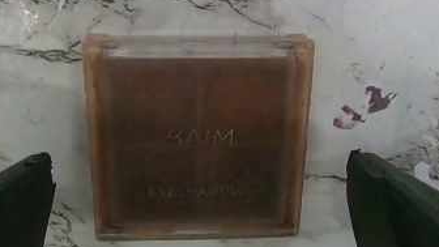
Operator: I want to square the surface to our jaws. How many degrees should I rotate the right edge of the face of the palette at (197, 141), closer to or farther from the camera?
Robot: Turn it closer to the camera by 5°
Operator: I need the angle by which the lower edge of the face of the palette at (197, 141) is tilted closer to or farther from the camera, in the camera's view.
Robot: Farther from the camera by 23°
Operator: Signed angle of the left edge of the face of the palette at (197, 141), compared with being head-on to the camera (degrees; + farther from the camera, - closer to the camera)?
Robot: -3
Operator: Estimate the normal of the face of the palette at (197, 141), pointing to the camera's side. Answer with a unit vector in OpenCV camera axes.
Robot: [0.08, 0.36, -0.93]
